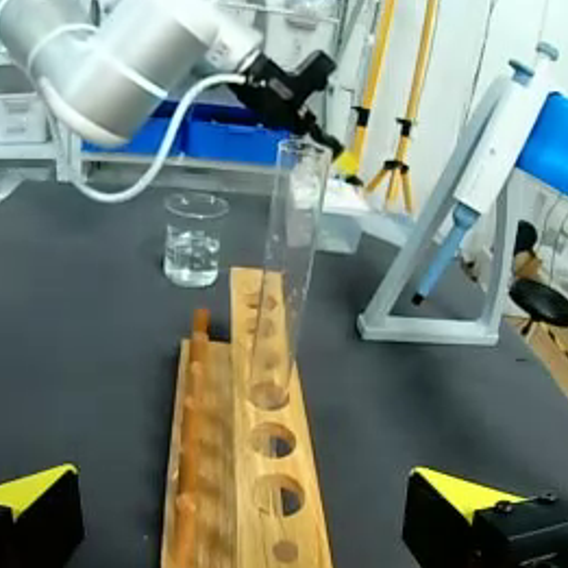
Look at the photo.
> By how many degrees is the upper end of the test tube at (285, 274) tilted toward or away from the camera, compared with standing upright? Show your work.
Ends: upper (305, 139); lower (262, 409)
Axis, lower to upper (right, down, forward): [0.14, -0.87, -0.47]
Up: [0.17, -0.86, -0.48]
Result: 0°
